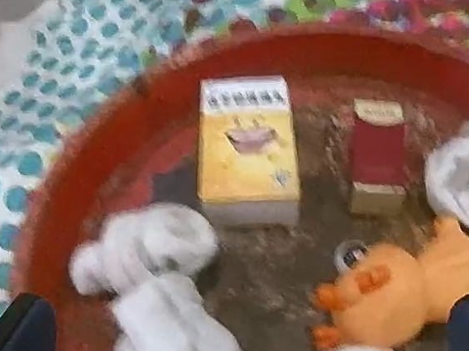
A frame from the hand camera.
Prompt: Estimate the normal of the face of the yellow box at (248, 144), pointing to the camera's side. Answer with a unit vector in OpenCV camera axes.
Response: [-0.05, -0.57, -0.82]

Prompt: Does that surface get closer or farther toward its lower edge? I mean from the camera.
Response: Closer

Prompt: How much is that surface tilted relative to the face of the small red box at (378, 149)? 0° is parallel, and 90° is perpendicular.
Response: 1 degree

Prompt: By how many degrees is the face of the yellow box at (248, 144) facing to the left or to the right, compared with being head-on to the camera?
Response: 2 degrees left

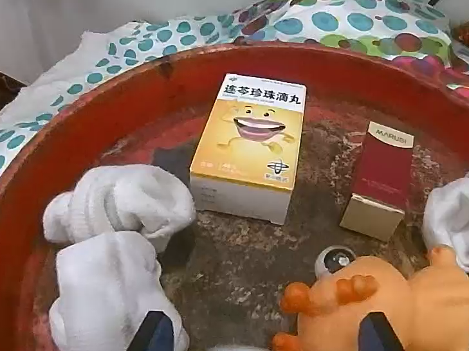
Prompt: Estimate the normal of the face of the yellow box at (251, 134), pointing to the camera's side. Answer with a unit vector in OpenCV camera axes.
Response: [0.04, -0.65, -0.76]

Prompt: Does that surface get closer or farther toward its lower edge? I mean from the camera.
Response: Closer

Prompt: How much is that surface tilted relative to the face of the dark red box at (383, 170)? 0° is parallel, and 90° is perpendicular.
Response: 1 degree

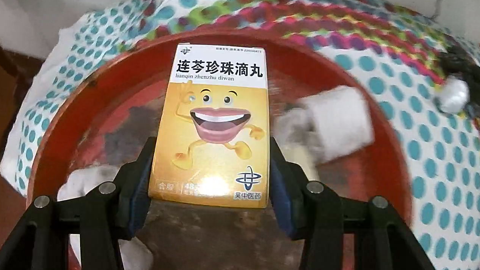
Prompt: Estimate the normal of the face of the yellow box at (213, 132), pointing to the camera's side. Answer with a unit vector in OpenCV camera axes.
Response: [0.11, -0.31, -0.95]

